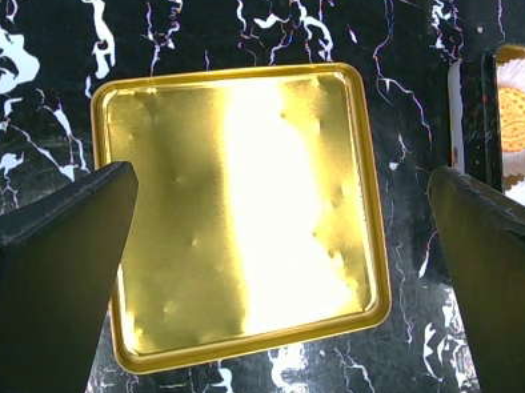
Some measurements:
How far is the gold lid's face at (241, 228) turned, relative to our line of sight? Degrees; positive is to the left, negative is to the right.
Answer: -8
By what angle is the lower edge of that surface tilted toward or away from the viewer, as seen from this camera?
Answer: 6° away
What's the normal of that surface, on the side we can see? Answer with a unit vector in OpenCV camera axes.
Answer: [0.18, 0.05, -0.98]
